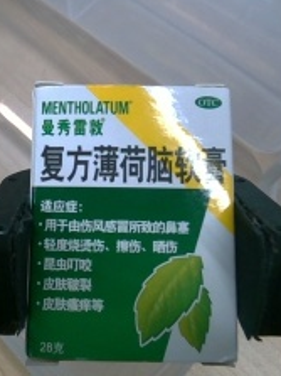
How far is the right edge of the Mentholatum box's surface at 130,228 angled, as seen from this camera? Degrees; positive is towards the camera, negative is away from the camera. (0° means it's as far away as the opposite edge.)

-4

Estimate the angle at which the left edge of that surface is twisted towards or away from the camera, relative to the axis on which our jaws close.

2 degrees away

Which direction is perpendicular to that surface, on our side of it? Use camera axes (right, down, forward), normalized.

(0.10, -0.12, -0.99)

